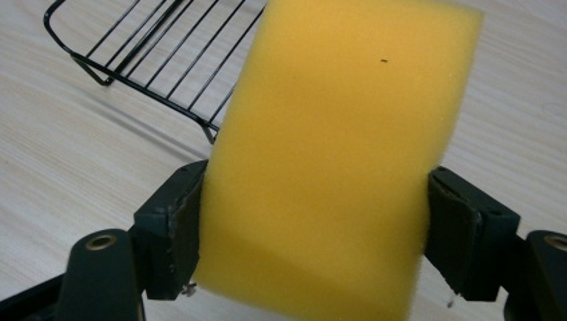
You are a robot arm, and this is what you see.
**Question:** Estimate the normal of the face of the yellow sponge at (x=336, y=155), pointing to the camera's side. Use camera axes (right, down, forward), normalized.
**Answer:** x=-0.02, y=-0.09, z=-1.00

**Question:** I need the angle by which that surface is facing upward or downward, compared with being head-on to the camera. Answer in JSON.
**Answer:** {"direction": "up", "degrees": 6}

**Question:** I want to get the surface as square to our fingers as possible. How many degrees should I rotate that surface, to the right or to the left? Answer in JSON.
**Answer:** {"turn": "right", "degrees": 1}

